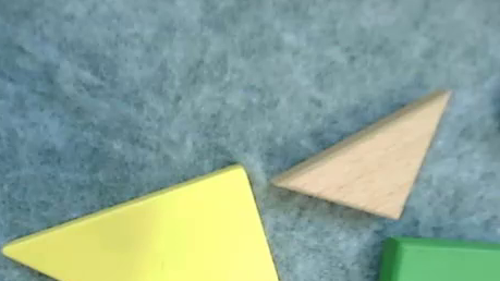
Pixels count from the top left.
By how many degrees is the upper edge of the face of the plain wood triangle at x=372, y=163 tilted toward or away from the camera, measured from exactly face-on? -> 9° toward the camera
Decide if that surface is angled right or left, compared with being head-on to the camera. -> Right
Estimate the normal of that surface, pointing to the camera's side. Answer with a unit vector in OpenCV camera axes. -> [0.20, 0.08, -0.98]
